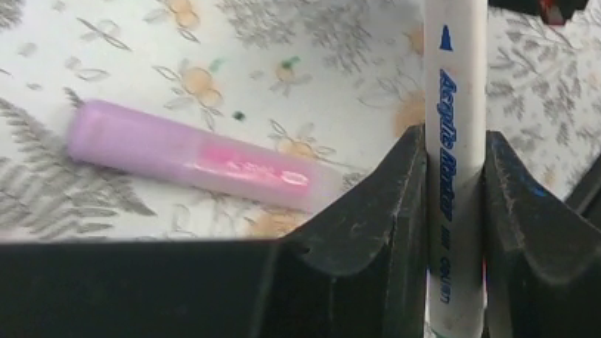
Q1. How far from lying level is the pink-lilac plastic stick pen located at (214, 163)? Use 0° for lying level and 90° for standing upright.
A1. 2 degrees

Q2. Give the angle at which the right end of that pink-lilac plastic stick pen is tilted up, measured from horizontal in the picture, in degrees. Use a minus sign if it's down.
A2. -14

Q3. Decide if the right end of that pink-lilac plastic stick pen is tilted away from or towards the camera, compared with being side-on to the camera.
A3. Away

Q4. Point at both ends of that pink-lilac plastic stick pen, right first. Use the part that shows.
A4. (339, 195) and (71, 127)

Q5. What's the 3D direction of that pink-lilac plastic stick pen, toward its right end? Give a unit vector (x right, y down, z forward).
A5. x=0.87, y=0.25, z=0.43

